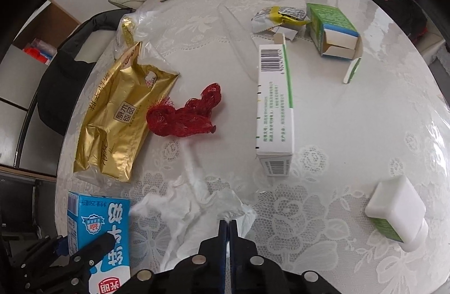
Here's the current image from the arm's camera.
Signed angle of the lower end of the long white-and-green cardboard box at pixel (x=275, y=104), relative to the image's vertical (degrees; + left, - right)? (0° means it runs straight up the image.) -2
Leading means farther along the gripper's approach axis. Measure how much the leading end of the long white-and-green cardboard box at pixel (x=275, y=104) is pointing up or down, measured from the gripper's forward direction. up by 69 deg
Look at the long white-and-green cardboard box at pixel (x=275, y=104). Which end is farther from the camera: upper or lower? upper
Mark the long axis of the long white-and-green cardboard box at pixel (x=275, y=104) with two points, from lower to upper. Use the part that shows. (x=274, y=176) and (x=270, y=33)
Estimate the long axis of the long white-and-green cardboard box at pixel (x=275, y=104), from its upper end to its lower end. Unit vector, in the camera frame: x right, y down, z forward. x=-0.09, y=0.95, z=-0.31
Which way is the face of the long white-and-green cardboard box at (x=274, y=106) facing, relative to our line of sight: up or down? up
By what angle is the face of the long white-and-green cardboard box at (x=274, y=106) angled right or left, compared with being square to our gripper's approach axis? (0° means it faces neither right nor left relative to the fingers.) left by 17 deg
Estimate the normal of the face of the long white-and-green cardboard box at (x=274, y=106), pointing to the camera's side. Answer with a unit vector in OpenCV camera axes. x=-0.28, y=-0.33, z=-0.90
